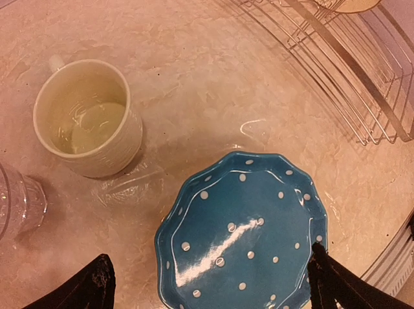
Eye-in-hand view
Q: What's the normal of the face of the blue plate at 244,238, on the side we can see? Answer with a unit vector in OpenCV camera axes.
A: x=0.36, y=-0.19, z=-0.91
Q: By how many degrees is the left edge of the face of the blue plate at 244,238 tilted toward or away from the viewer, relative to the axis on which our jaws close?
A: Toward by 22 degrees
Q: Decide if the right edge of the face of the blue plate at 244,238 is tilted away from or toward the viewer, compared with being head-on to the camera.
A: Away
